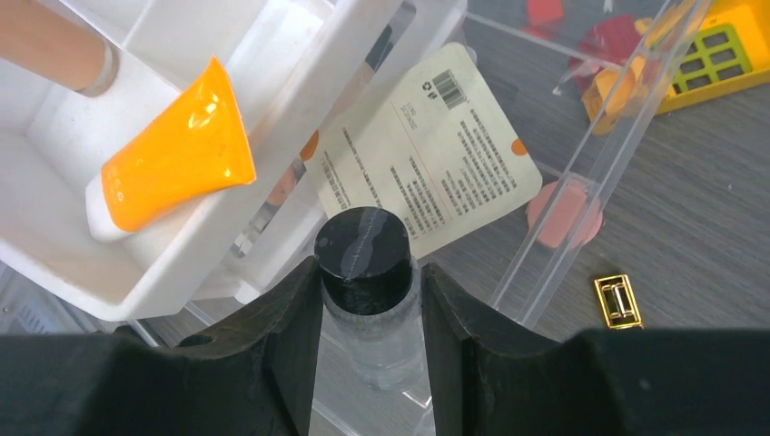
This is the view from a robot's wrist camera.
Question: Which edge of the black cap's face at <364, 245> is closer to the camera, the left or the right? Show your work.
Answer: Normal (right, down, forward): x=-0.14, y=-0.63, z=-0.76
Result: the right edge

